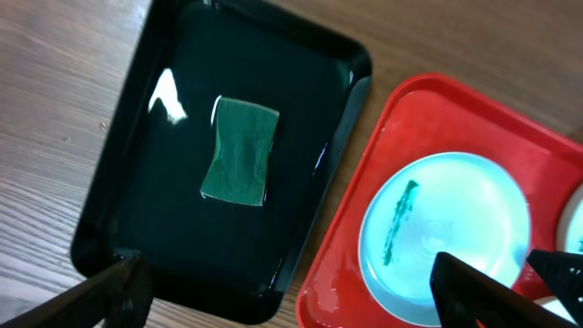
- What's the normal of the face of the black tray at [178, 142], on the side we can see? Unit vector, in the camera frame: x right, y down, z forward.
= x=0.11, y=0.11, z=-0.99
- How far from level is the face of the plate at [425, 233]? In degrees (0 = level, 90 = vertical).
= 2 degrees
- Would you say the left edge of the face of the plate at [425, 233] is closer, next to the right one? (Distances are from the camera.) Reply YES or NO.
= YES
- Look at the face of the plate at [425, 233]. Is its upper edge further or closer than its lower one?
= closer
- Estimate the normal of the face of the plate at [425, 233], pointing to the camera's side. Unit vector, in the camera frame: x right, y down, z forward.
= x=0.10, y=0.13, z=-0.99
